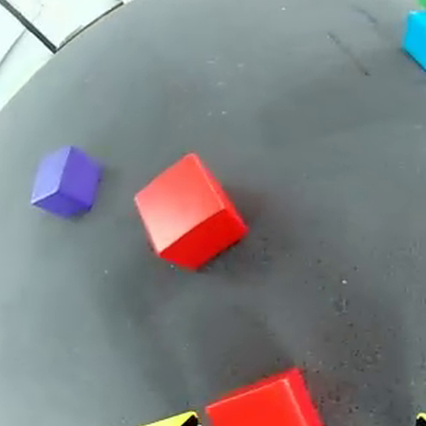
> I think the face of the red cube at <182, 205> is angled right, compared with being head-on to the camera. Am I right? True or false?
False
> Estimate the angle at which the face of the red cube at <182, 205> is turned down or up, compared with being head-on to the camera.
Up by 25°
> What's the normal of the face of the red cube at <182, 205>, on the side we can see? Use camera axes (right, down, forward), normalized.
x=-0.32, y=-0.36, z=-0.88
